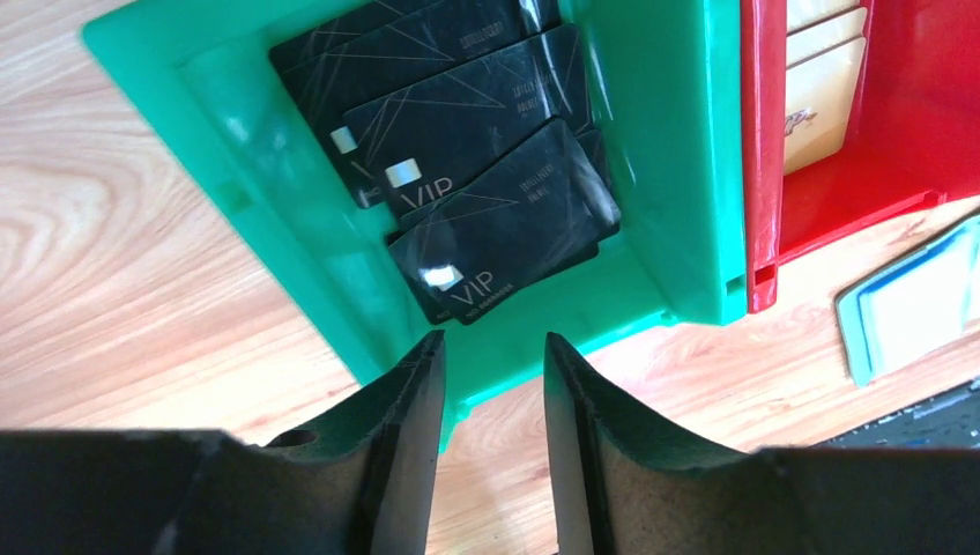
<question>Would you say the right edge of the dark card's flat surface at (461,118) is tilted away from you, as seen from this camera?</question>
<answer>yes</answer>
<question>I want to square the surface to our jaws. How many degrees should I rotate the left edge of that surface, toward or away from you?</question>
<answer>turn it away from me by 15 degrees</answer>
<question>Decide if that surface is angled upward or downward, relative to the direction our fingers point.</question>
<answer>up</answer>
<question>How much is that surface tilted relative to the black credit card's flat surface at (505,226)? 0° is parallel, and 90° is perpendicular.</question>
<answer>1 degree</answer>
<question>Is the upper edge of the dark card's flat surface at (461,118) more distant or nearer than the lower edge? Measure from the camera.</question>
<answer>nearer</answer>
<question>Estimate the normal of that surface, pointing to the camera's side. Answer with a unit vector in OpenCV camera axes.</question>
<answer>x=0.25, y=0.58, z=-0.78</answer>
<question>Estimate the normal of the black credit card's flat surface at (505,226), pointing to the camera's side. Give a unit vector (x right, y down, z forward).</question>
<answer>x=0.25, y=0.57, z=-0.78</answer>
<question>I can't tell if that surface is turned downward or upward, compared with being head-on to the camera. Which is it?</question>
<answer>down</answer>
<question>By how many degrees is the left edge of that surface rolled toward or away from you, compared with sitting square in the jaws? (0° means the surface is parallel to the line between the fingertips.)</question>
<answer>toward by 15 degrees</answer>
